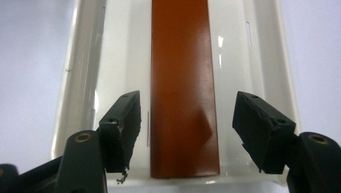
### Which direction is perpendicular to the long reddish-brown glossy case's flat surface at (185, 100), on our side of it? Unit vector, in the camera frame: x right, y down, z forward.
[0.12, -0.21, -0.97]

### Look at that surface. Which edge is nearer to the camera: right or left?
the left edge

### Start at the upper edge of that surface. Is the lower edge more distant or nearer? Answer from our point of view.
nearer

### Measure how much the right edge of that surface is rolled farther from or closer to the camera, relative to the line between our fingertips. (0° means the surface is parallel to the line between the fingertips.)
7 degrees farther from the camera

